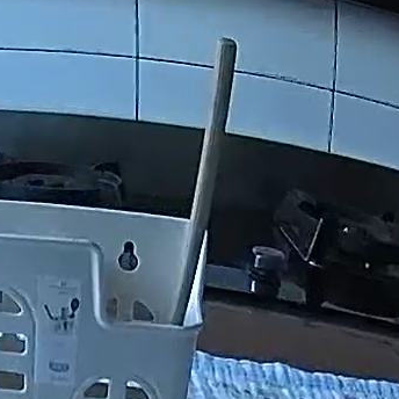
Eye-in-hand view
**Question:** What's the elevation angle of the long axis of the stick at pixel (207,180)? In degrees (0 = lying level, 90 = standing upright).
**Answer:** 66 degrees

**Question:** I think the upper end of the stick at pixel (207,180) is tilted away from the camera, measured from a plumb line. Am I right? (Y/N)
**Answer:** N

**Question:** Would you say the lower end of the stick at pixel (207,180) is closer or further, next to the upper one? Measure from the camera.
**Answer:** Further

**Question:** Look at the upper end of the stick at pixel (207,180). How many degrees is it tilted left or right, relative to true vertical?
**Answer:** 6 degrees right

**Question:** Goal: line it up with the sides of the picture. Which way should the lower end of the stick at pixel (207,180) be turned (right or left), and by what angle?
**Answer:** Turn it 10 degrees right

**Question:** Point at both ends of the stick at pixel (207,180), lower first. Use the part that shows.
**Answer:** (176,322) and (228,38)

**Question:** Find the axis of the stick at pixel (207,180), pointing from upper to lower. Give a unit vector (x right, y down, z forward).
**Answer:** x=-0.19, y=0.81, z=0.56

